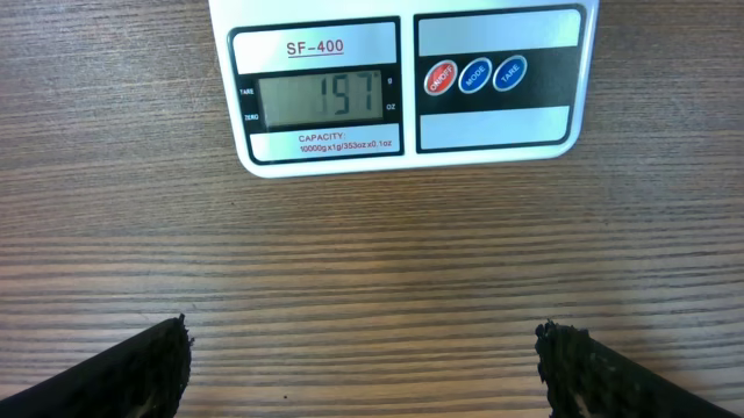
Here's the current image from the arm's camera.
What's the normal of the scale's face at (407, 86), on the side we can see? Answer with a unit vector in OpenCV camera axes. x=0.02, y=0.37, z=-0.93
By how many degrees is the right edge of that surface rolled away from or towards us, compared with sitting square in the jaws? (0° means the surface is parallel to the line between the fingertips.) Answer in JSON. {"direction": "away", "degrees": 1}
